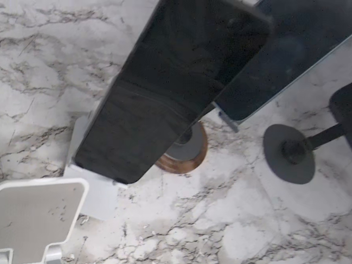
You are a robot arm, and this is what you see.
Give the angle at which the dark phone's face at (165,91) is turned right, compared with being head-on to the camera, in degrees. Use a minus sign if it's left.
8
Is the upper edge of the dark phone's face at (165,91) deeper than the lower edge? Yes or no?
No
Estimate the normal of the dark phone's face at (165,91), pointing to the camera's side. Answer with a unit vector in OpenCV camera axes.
[0.12, 0.64, -0.76]
